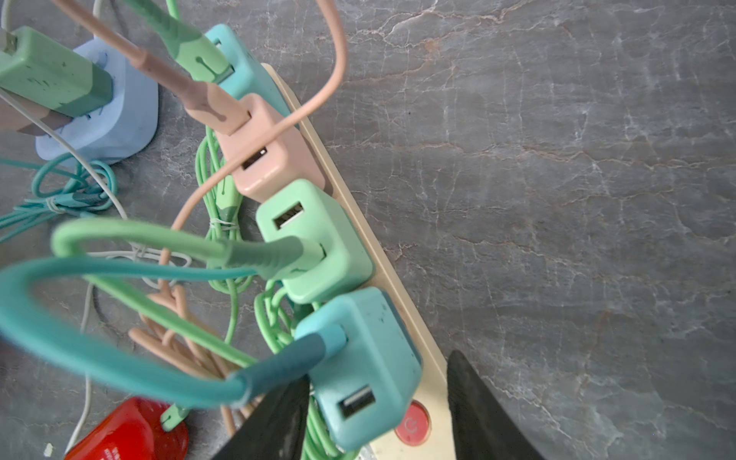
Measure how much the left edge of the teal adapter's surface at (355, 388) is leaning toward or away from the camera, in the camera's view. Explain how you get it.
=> Normal (right, down, forward): x=-0.15, y=-0.20, z=-0.97
Result: Away by 11 degrees.
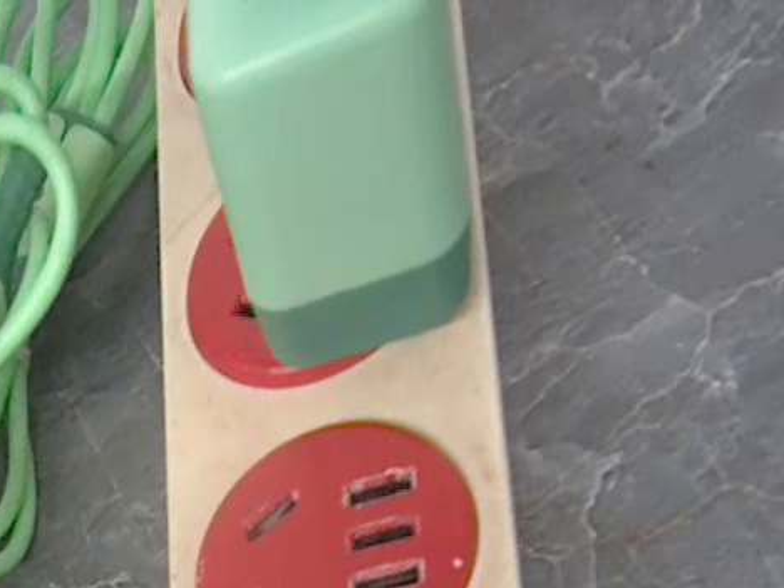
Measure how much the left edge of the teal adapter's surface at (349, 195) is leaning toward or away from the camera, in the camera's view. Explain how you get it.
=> Normal (right, down, forward): x=0.11, y=0.72, z=-0.69
Result: Toward by 8 degrees.
